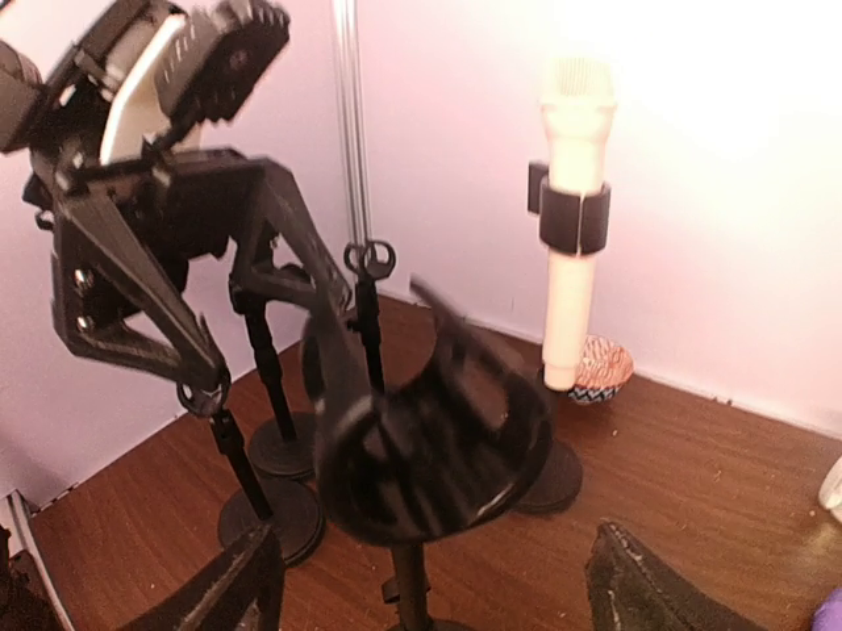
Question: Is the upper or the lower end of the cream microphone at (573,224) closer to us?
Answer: The upper end

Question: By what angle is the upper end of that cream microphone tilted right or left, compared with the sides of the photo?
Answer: Right by 2 degrees

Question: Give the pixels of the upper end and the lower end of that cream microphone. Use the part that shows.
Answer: (574,56) and (560,391)

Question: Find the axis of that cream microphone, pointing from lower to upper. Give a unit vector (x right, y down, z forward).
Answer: (-0.09, -0.87, -0.49)

